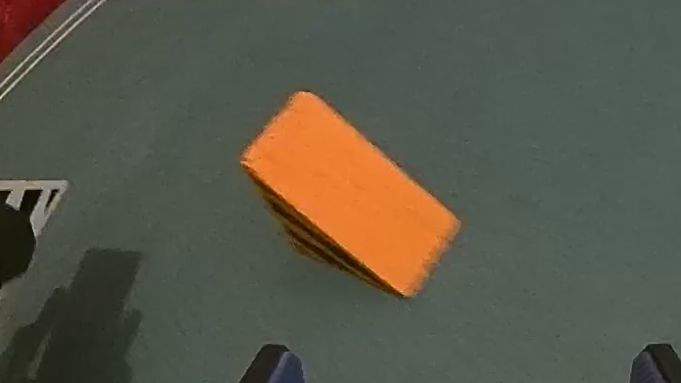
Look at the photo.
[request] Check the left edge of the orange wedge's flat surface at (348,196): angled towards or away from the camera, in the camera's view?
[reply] towards the camera
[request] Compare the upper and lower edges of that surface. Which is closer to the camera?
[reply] the lower edge
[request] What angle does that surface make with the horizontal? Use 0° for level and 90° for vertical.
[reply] 48 deg
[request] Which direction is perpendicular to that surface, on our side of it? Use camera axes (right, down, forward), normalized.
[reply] x=0.43, y=-0.25, z=-0.87
